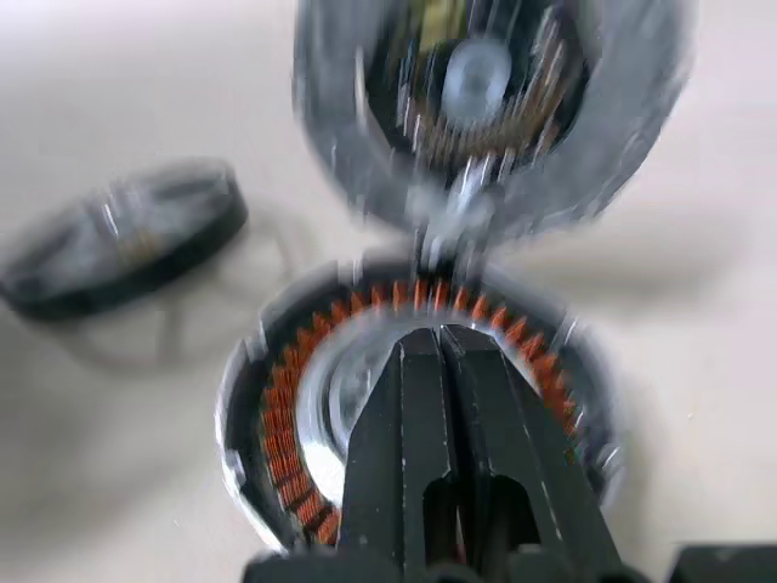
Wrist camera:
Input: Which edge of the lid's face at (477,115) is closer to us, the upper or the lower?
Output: Upper
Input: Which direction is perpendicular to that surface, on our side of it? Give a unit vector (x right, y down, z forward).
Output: x=-0.09, y=0.49, z=-0.87
